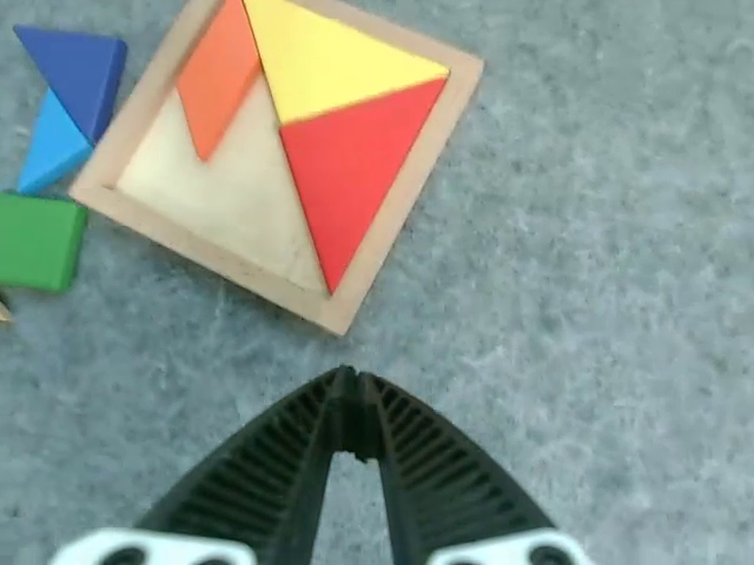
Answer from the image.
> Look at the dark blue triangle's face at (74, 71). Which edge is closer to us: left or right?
right
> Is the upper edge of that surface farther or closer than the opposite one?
farther
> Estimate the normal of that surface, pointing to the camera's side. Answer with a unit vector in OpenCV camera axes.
[-0.07, -0.18, -0.98]
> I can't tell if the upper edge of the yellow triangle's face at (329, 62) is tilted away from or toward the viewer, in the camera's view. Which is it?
away
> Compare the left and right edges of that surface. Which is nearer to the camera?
right
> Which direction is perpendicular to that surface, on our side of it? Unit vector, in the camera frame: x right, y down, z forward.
[-0.07, -0.20, -0.98]
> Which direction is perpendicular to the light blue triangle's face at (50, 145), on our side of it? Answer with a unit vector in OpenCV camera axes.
[-0.09, -0.17, -0.98]
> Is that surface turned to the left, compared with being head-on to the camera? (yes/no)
yes
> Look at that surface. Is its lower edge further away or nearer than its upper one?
nearer
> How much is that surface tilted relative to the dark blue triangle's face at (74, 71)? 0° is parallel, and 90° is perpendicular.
1 degree
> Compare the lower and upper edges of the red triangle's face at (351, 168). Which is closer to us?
lower
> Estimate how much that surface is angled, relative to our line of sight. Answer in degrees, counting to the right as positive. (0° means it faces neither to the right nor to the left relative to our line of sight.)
-7
